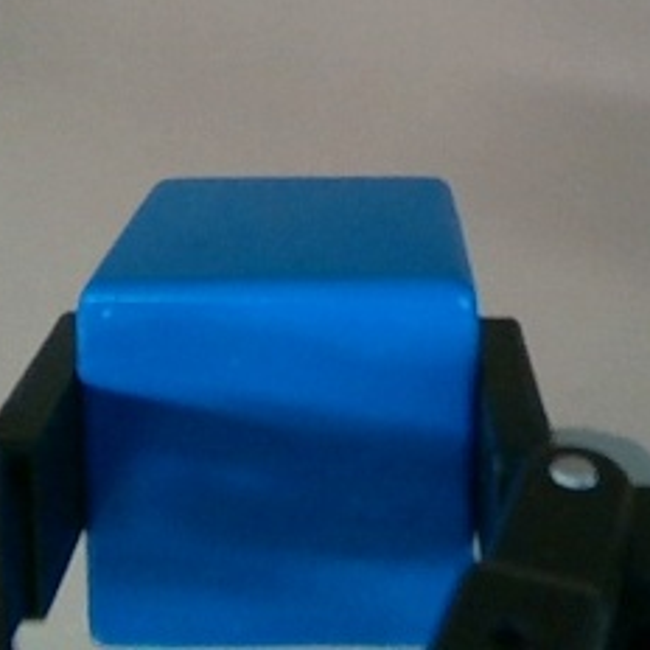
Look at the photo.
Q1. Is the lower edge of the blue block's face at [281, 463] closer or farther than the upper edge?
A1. Farther.

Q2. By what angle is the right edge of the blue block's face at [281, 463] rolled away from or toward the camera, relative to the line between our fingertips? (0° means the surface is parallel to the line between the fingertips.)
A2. 0 degrees.

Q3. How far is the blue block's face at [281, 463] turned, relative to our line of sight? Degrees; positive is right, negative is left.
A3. -4

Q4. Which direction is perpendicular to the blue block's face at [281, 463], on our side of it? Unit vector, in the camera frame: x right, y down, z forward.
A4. x=-0.03, y=0.35, z=-0.94

